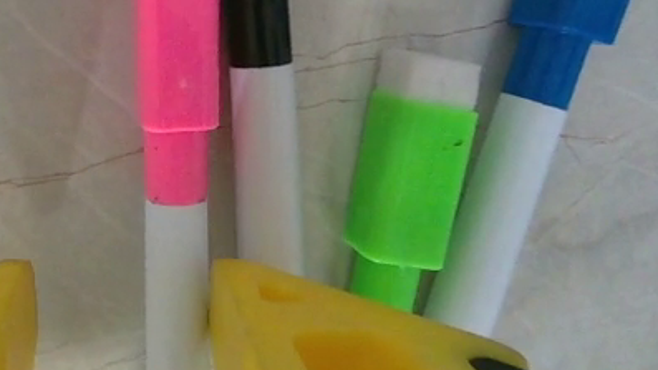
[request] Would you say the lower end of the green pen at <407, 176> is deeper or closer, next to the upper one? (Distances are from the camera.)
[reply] Deeper.
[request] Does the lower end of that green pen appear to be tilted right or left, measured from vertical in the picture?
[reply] Left.
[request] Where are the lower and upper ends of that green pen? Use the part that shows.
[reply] <380, 302> and <433, 55>
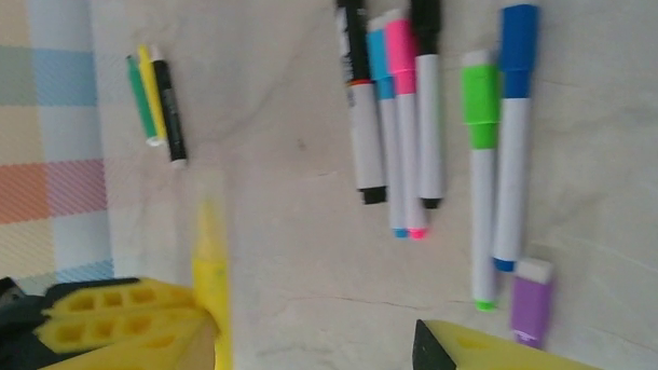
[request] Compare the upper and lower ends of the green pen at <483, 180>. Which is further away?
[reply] Lower.
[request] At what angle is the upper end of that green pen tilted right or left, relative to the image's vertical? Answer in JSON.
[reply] {"direction": "none", "degrees": 0}
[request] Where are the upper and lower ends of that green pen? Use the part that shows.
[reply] <482, 50> and <483, 310>
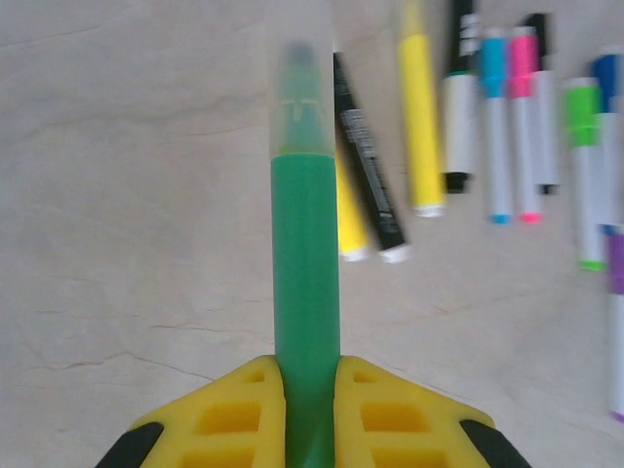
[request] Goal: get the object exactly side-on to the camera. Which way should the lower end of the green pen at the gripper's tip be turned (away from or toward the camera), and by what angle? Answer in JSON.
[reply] {"turn": "away", "degrees": 6}
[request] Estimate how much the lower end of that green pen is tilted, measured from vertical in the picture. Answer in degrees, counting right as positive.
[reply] 1
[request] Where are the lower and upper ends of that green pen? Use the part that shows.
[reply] <311, 467> and <300, 0>
